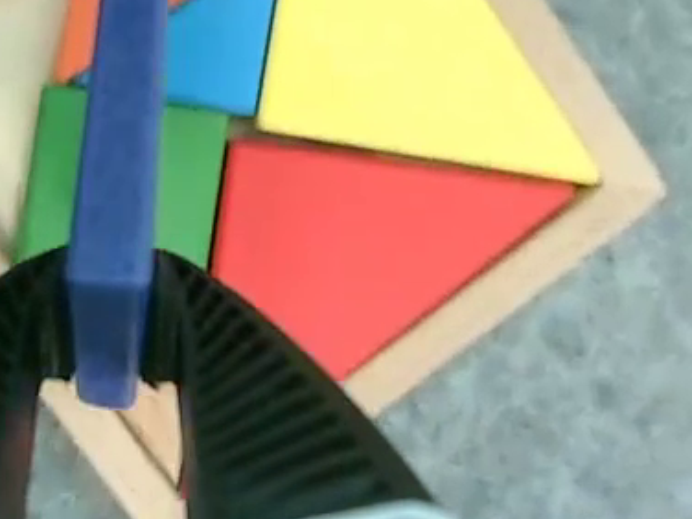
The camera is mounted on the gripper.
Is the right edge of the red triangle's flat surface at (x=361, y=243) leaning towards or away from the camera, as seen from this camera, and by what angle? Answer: 18° away from the camera.
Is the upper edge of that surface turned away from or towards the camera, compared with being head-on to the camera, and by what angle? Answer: 12° towards the camera.
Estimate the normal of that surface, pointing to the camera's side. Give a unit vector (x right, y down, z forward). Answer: (0.29, 0.22, -0.93)
